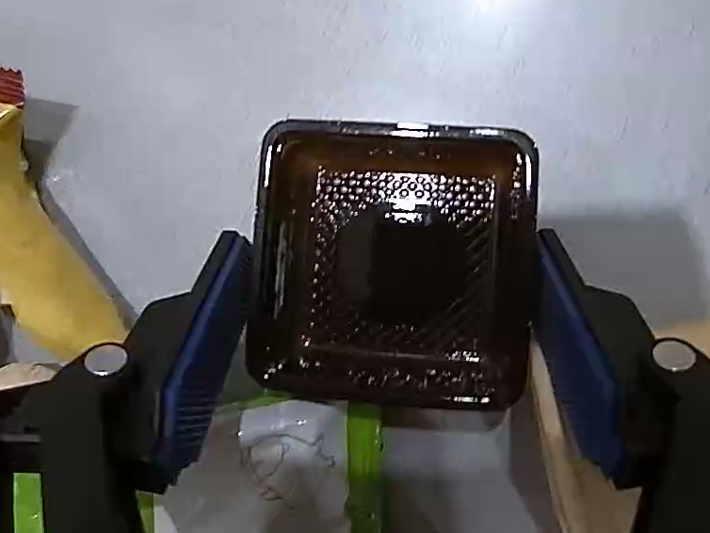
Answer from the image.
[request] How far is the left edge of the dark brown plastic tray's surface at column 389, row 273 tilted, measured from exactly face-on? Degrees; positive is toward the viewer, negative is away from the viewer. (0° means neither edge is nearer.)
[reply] -8
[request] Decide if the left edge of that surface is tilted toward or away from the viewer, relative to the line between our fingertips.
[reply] Away
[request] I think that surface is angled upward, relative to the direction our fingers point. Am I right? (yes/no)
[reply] Yes
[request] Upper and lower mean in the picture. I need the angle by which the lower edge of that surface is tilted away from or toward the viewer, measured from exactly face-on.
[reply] Away by 2 deg
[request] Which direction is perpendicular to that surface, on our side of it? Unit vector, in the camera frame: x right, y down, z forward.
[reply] [-0.20, 0.03, -0.98]
